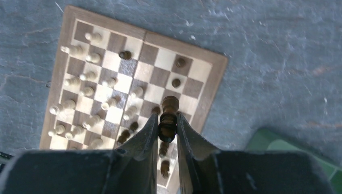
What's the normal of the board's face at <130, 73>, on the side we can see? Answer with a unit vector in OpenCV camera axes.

x=-0.06, y=0.18, z=-0.98

